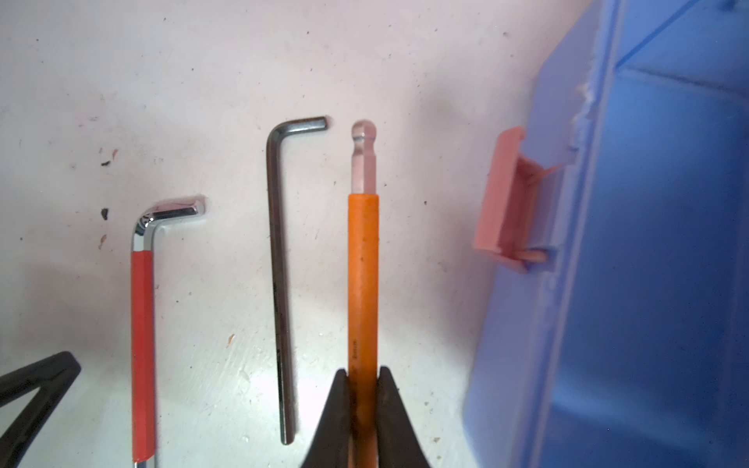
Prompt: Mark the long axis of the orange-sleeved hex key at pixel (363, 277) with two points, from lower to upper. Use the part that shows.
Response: (363, 467) and (363, 120)

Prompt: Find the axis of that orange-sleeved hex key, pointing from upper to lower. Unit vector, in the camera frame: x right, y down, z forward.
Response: (0.00, 1.00, -0.08)

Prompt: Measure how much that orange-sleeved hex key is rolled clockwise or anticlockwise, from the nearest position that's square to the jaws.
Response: 0 deg

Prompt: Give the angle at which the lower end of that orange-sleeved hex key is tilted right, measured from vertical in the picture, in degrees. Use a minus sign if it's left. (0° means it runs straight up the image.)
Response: 0

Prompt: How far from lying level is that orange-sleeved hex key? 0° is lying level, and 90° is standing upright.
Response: 3 deg

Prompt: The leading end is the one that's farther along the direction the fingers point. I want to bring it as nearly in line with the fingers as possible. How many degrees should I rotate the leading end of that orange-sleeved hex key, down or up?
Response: turn it 59 deg down

